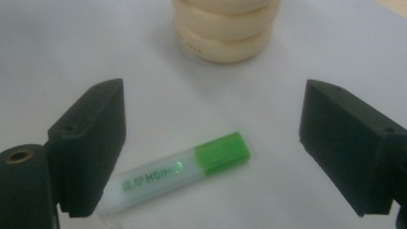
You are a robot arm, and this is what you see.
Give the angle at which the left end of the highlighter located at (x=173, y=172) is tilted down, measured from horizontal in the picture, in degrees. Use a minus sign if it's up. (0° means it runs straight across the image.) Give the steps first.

Ends: left (x=94, y=202); right (x=245, y=144)
Result: 21

